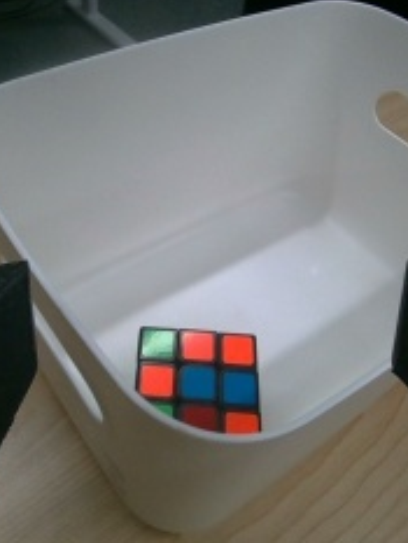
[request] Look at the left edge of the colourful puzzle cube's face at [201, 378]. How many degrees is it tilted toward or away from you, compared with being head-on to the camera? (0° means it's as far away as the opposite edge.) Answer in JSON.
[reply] {"direction": "toward", "degrees": 7}
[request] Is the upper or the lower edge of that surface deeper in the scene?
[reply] The upper edge
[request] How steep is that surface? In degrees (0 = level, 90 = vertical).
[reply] 3°
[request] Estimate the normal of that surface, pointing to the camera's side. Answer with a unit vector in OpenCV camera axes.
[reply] (0.11, -0.58, -0.81)
